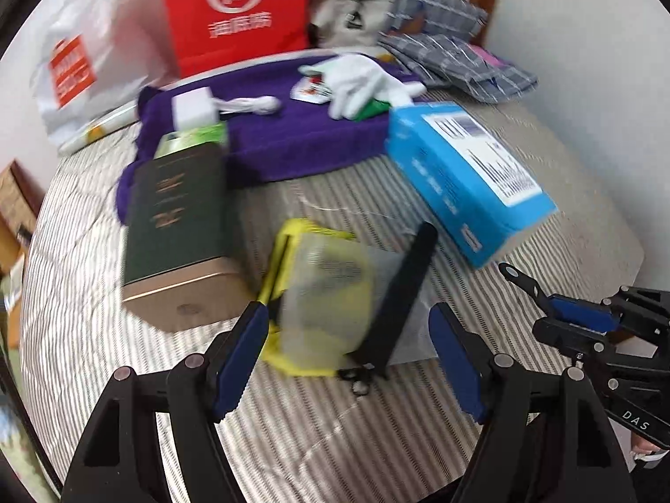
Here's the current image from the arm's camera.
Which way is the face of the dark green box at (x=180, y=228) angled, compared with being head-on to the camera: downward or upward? upward
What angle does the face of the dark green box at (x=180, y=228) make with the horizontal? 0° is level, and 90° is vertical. 1 degree
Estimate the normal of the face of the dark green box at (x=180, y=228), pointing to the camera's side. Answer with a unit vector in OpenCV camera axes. x=0.05, y=-0.49, z=-0.87
